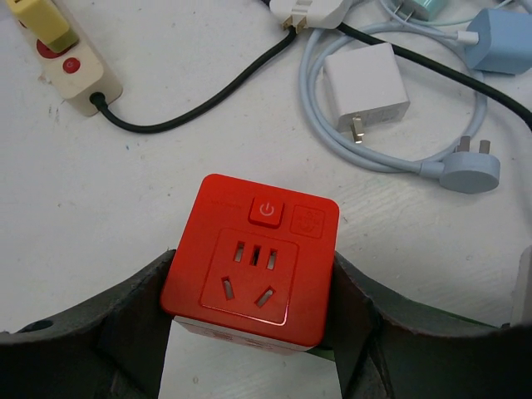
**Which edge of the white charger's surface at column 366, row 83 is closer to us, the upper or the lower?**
the lower edge

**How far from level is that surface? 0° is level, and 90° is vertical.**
2°

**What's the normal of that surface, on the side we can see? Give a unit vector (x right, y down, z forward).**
[-0.15, -0.25, -0.96]

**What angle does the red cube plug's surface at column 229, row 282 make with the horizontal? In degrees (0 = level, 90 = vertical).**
11°

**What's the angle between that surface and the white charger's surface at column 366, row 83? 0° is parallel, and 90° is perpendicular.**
12°

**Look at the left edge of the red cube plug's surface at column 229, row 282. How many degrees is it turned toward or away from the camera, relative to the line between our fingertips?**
1° toward the camera

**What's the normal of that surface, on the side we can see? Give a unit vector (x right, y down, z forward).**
[0.02, -0.38, -0.93]

